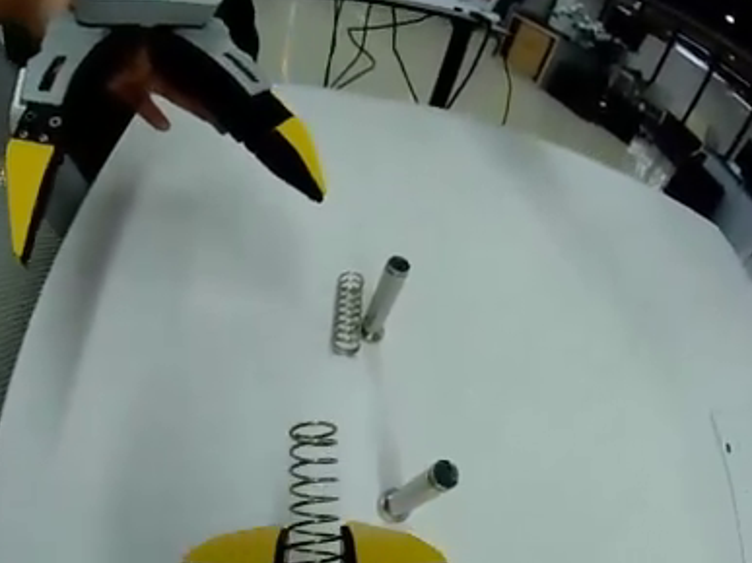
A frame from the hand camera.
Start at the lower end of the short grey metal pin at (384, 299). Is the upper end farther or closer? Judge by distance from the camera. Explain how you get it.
Ends: upper (400, 257); lower (366, 340)
Axis, lower to upper (right, down, forward): (0.24, -0.65, -0.72)
Result: closer
